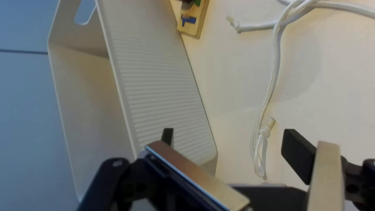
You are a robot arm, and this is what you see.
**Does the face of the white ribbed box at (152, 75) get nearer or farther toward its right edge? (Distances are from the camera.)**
farther

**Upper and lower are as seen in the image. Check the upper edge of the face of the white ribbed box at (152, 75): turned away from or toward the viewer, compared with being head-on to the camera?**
away from the viewer

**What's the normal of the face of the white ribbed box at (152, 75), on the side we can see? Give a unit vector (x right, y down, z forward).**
[0.68, -0.31, -0.66]

